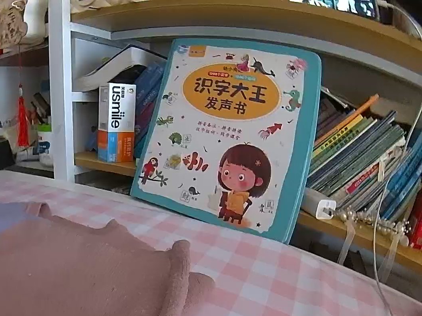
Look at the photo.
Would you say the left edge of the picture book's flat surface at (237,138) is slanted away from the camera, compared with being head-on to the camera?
yes
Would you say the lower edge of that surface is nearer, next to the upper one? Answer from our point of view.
yes
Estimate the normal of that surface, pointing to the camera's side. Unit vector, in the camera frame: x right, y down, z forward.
[-0.33, -0.27, -0.91]
